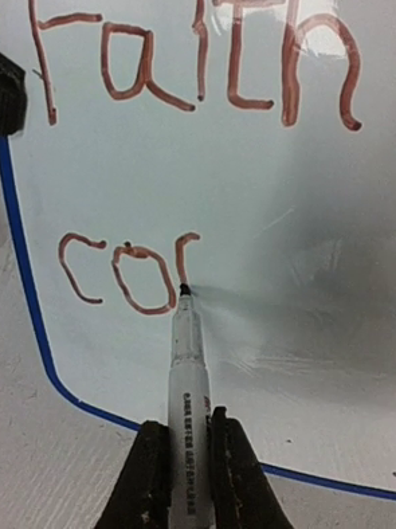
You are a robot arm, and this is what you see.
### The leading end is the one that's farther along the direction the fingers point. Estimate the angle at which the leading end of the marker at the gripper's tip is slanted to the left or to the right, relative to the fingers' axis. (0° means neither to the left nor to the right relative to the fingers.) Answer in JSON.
{"direction": "left", "degrees": 1}

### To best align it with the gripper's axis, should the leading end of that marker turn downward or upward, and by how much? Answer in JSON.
{"turn": "up", "degrees": 2}

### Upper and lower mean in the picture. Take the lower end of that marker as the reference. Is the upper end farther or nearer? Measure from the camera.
farther

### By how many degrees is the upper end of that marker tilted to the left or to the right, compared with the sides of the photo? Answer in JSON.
{"direction": "left", "degrees": 2}

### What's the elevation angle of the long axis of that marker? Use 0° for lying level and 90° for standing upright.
33°

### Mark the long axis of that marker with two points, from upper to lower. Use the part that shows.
[185, 285] and [193, 528]

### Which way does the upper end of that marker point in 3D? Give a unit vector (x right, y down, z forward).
x=-0.04, y=-0.52, z=0.85

